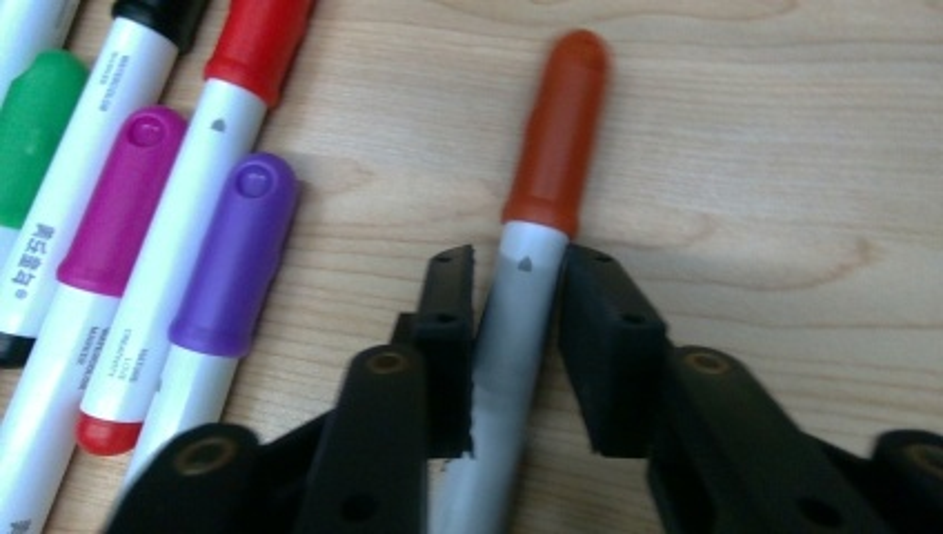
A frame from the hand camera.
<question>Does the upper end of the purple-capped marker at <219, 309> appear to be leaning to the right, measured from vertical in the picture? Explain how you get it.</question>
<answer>Ends: upper <278, 157>; lower <152, 484>
Result: yes</answer>
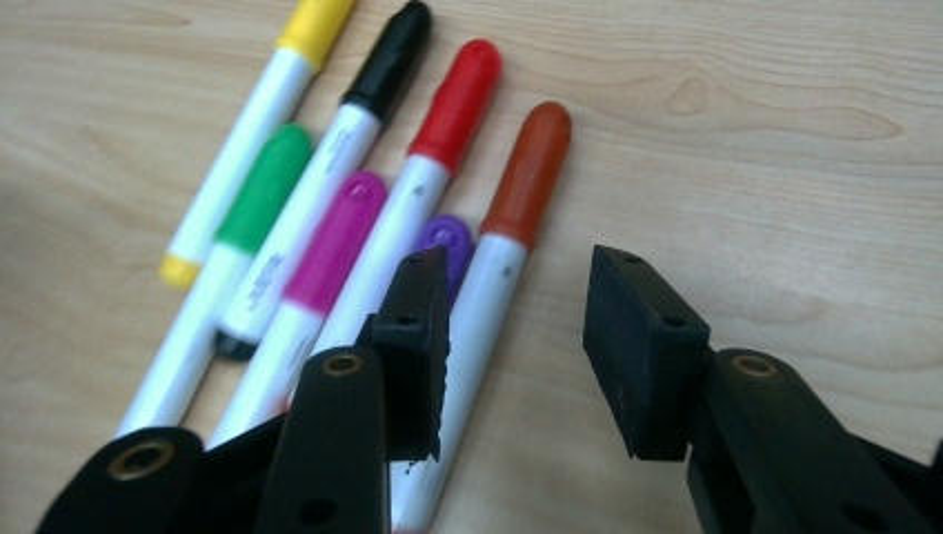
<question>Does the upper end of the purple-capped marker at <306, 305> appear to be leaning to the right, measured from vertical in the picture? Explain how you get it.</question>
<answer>Ends: upper <373, 173>; lower <231, 453>
Result: yes</answer>
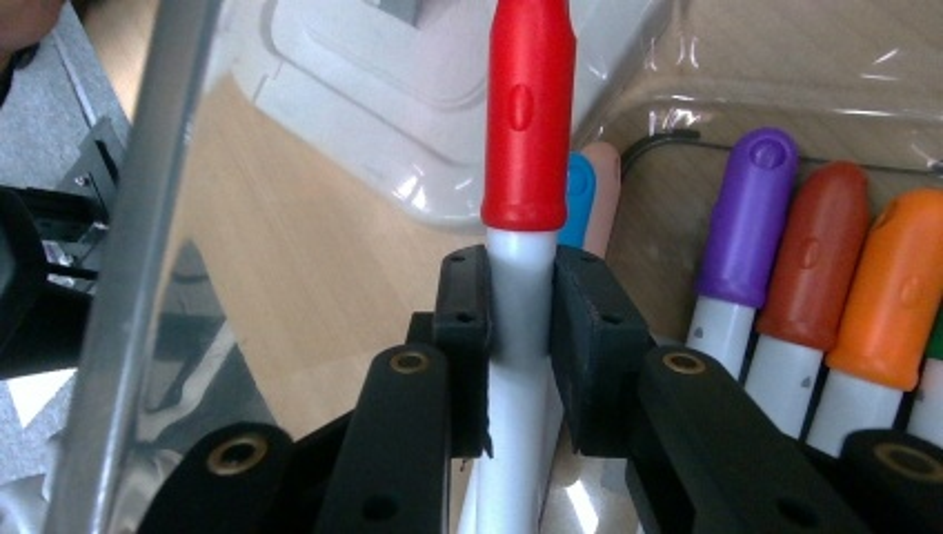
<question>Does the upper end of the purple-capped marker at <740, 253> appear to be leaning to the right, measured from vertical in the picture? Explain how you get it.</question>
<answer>Ends: upper <773, 129>; lower <709, 369>
Result: yes</answer>
